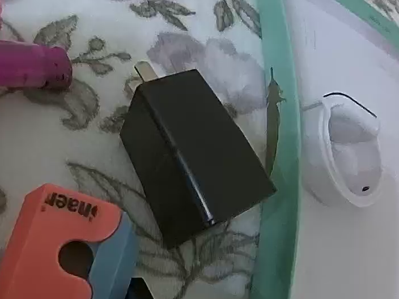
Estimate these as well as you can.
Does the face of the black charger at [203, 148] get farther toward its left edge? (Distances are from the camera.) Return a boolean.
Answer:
false
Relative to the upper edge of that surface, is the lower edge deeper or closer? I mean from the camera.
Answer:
closer
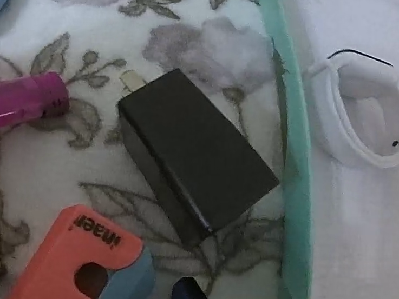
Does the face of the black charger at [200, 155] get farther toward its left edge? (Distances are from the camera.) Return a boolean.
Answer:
false
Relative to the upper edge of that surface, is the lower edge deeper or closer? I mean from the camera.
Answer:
closer
